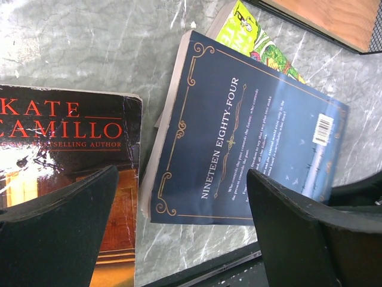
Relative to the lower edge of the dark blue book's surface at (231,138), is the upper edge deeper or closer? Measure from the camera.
closer
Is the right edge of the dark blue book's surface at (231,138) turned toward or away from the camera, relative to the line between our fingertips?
away
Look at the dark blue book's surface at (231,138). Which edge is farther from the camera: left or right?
right
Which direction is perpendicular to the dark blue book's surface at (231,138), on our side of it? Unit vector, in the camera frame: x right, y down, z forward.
x=0.49, y=0.16, z=-0.86
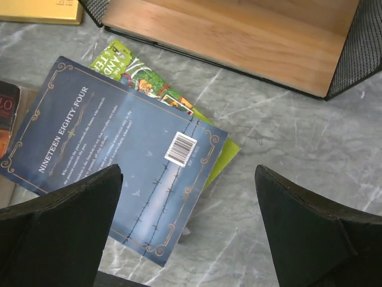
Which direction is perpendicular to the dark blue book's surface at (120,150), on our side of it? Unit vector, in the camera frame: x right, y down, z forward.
x=-0.08, y=-0.14, z=-0.99
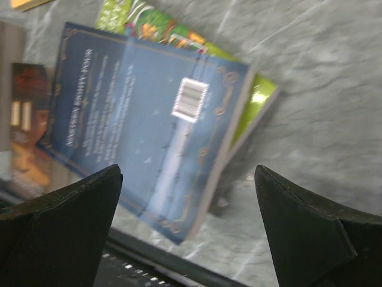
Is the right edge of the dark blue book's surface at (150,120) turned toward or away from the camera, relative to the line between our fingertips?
toward
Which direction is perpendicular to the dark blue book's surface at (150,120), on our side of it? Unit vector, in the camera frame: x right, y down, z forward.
x=-0.47, y=0.02, z=-0.88
